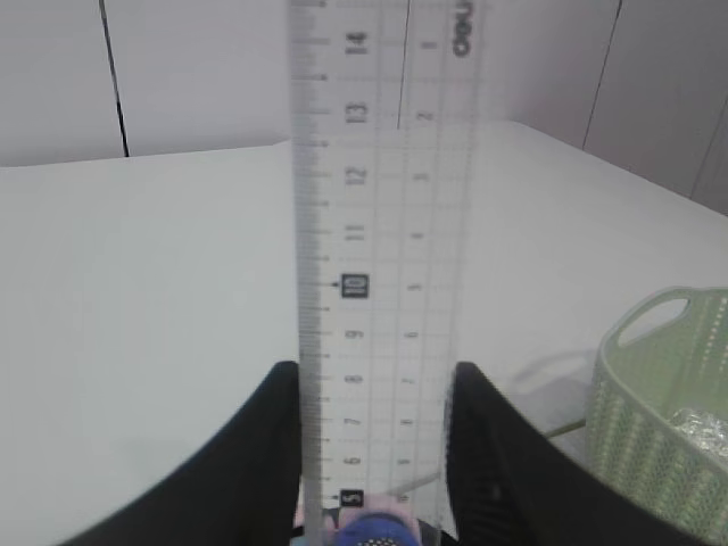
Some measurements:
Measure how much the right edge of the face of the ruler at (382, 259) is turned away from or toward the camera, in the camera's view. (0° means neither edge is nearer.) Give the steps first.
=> Normal (right, down, forward): (0.06, 0.41, -0.91)
Result: 6° away
